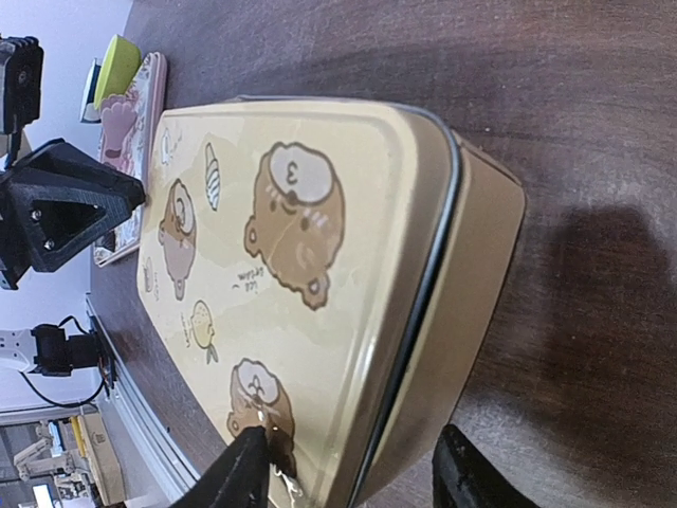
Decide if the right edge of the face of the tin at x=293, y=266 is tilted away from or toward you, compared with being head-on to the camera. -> toward
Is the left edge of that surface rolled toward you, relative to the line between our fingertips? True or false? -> false
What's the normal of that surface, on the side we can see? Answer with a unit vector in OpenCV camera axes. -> x=-0.72, y=-0.01, z=-0.69
